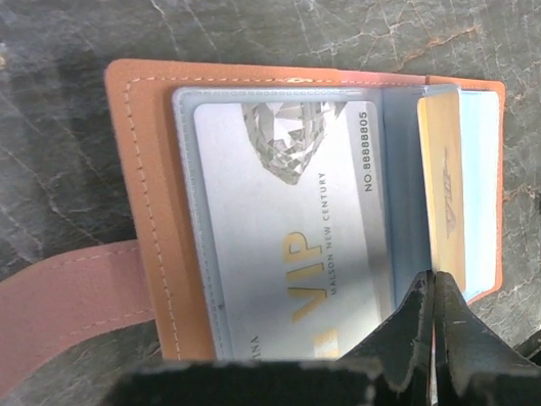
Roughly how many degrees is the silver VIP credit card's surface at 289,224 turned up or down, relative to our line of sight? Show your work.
Normal (right, down, forward): [0.42, 0.15, -0.90]
Result: 12 degrees down.
